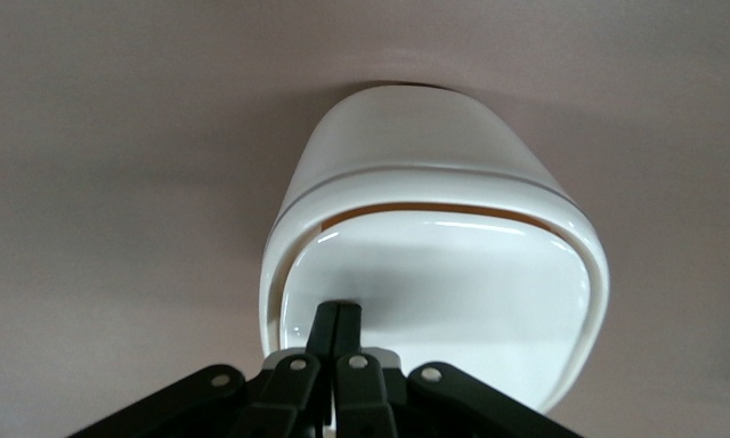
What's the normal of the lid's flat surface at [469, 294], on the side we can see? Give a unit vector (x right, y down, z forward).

x=0.01, y=0.55, z=-0.83

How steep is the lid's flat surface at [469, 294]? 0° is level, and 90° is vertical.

2 deg

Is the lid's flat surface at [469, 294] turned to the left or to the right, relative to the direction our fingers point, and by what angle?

1 deg to the right

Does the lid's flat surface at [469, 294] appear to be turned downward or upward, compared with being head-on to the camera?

Downward

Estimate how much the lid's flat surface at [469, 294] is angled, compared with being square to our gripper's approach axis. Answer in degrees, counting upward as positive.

-19

